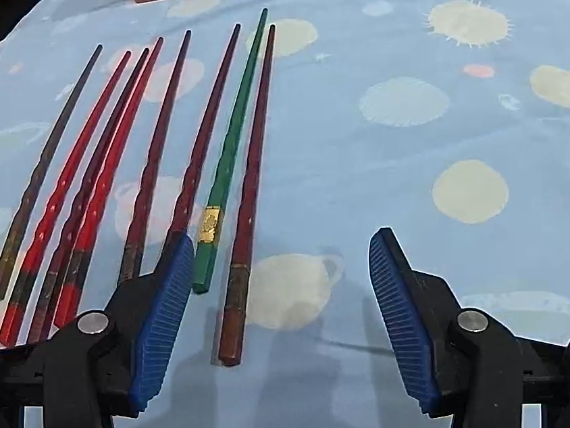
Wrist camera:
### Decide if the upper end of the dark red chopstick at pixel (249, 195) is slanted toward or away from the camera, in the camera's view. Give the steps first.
Ends: upper (272, 24); lower (228, 366)
Axis, lower to upper (right, down, forward): [0.04, -0.79, 0.61]
Result: away

